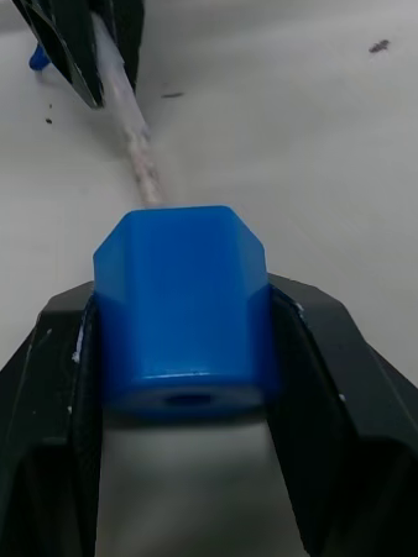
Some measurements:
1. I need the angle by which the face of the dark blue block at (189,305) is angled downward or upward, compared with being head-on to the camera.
up by 21°
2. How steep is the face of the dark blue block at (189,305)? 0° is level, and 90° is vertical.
5°
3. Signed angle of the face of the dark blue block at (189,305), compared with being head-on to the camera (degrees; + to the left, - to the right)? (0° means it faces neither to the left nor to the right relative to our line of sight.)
-5
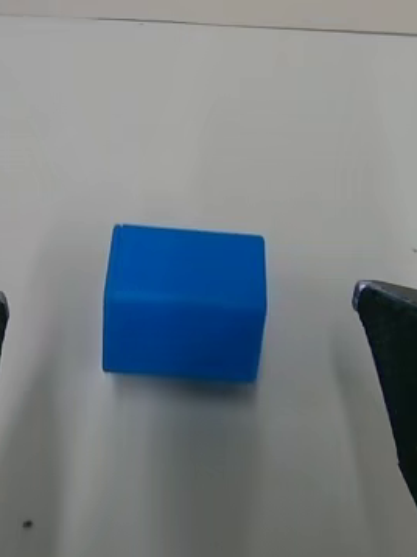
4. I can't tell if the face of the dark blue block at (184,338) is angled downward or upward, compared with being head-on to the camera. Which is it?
down
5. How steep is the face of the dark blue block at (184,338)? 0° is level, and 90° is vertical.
65°
